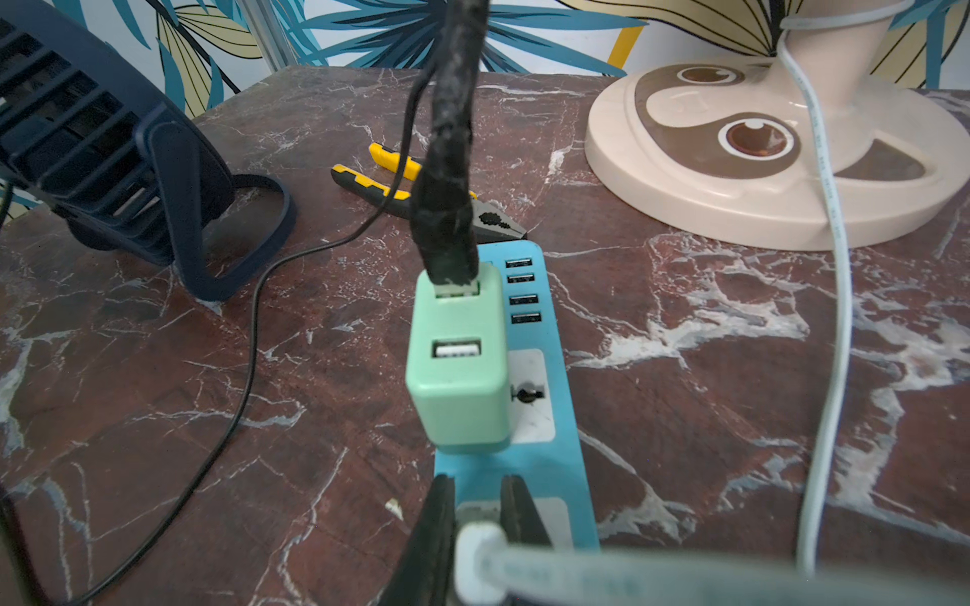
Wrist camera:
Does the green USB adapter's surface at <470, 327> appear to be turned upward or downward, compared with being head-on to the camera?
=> Up
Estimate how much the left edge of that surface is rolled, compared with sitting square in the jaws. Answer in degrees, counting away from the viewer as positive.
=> 5
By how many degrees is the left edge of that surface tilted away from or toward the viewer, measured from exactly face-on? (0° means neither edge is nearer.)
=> Away by 7 degrees
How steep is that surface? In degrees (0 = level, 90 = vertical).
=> 6 degrees
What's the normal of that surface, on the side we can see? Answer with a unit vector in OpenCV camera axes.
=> (-0.07, -0.55, -0.84)
